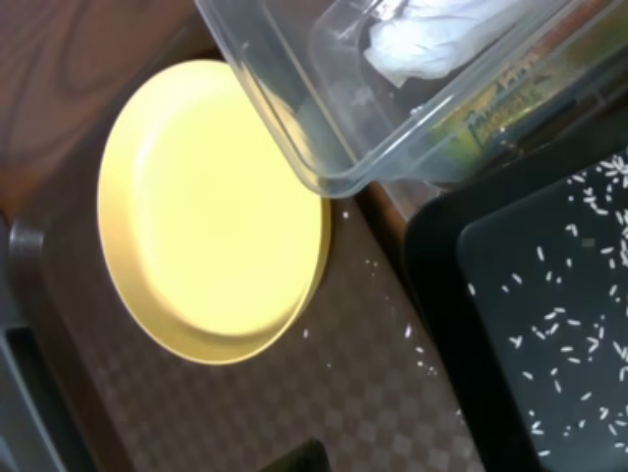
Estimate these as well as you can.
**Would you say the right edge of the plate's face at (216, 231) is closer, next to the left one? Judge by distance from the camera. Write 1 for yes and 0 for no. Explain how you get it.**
Normal (right, down, forward): (-0.64, 0.00, -0.77)
Result: 1

